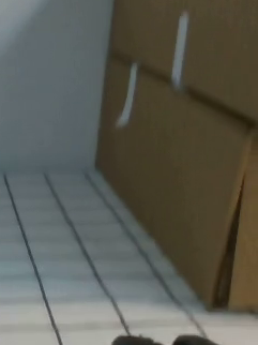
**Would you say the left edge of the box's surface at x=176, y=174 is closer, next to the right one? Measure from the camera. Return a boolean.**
False

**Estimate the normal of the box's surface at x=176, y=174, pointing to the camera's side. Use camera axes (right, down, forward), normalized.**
x=-0.95, y=0.01, z=-0.32

